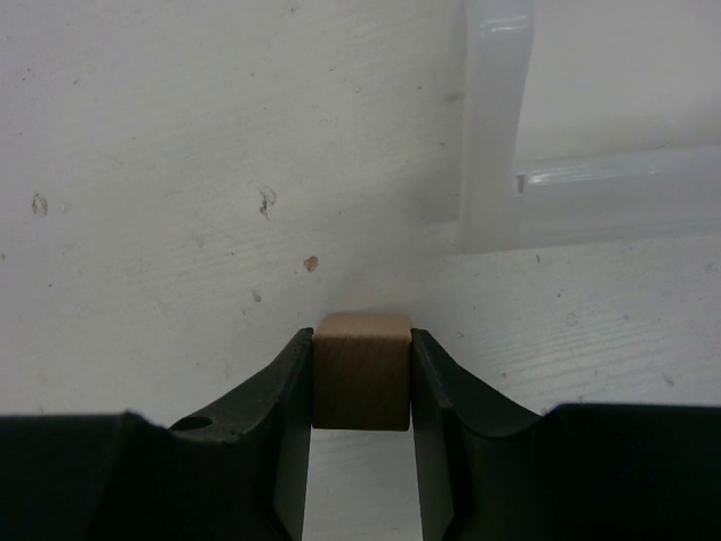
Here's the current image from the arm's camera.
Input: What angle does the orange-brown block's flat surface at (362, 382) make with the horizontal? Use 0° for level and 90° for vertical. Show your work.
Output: Normal (right, down, forward): [-0.05, -0.02, -1.00]
Up: [-0.11, 0.11, -0.99]
Result: 8 degrees.
